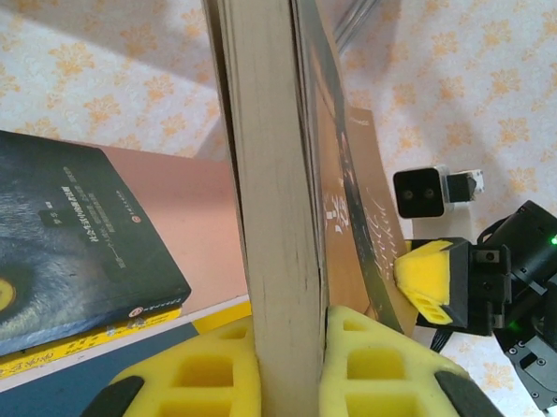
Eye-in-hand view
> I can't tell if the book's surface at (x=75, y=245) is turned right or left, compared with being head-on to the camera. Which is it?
Right.
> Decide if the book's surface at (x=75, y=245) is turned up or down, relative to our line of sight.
Up.
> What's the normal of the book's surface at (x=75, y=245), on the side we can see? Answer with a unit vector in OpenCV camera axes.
(0.60, -0.70, -0.38)
